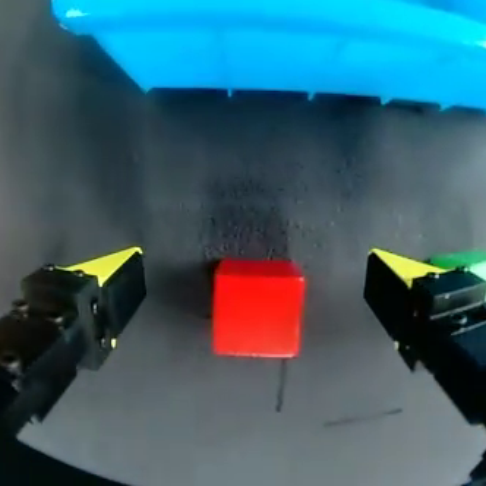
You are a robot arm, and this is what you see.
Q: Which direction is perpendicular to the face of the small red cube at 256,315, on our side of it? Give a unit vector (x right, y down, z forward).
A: x=0.01, y=0.14, z=-0.99
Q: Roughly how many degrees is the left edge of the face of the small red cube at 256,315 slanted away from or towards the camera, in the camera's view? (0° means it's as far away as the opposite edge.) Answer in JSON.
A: {"direction": "towards", "degrees": 3}
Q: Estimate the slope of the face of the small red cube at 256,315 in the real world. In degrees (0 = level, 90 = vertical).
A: 2°
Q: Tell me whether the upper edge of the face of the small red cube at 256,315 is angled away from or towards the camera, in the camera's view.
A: towards
